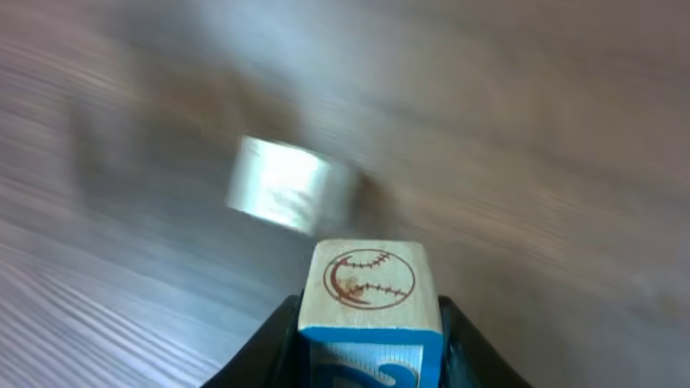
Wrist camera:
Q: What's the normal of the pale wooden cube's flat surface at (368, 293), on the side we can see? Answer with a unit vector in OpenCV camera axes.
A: x=-0.04, y=-0.91, z=-0.42
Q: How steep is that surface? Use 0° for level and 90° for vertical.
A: 67°
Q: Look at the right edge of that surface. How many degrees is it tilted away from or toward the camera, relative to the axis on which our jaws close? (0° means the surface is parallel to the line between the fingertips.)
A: 1° toward the camera
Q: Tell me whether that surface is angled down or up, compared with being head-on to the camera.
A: Up
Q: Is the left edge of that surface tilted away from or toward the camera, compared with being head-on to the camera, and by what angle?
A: 1° away from the camera
